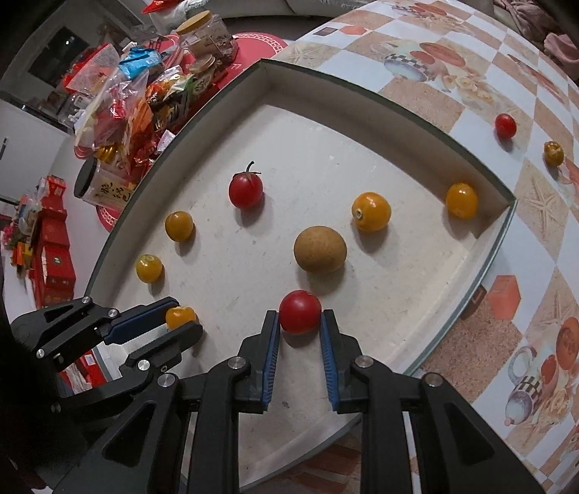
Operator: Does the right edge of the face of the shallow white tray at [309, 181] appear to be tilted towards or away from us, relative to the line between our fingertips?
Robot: Towards us
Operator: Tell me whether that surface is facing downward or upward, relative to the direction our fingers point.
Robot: Upward
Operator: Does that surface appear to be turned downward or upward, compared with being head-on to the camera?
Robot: Upward
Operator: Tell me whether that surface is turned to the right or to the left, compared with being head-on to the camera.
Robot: To the left
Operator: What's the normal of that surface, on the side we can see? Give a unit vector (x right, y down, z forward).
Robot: [-0.26, -0.20, -0.94]
